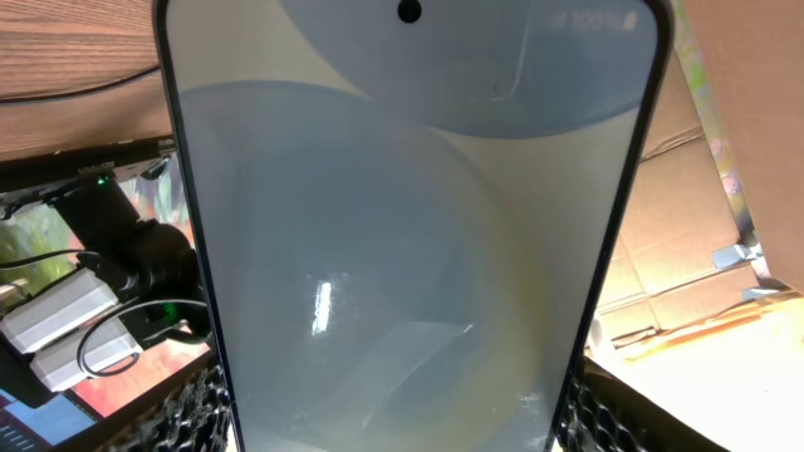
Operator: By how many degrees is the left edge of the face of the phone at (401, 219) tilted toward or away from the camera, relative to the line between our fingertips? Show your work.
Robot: Normal (right, down, forward): (-0.05, 0.39, -0.92)
Line between the fingertips: (1.00, 0.01, 0.00)
Result: 3 deg away from the camera.
